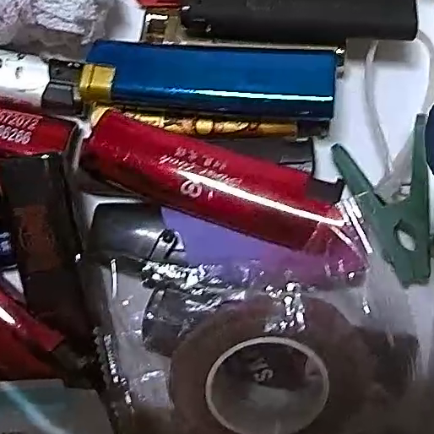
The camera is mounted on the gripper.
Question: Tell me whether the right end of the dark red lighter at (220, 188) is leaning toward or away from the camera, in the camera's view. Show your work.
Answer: Ends: right (358, 232); left (86, 132)
Axis, left to right (right, down, forward): x=0.92, y=0.37, z=-0.16
Result: toward

